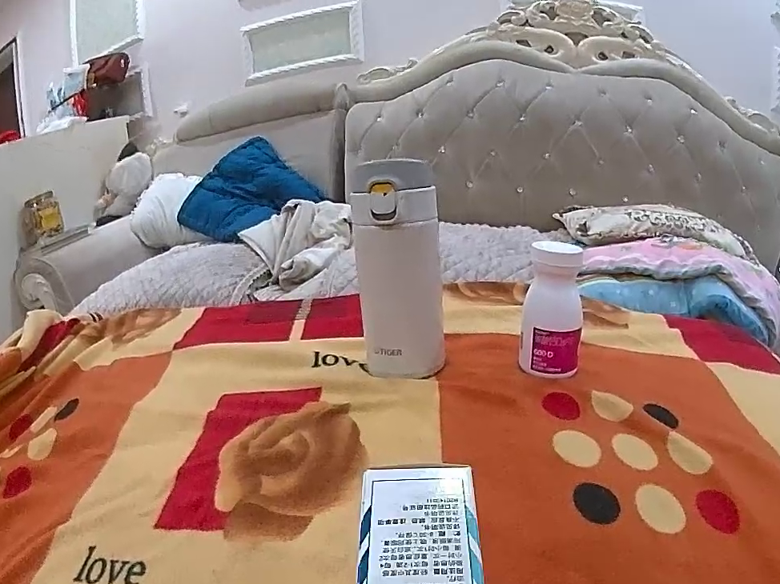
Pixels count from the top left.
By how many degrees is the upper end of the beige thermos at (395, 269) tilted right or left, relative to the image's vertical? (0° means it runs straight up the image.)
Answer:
Left by 6°
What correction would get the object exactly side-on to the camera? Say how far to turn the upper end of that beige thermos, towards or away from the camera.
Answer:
Turn it away from the camera by 17°
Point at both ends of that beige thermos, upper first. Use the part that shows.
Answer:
(384, 160) and (407, 379)
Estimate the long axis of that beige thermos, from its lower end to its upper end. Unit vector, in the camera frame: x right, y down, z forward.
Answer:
[-0.11, -0.94, -0.33]
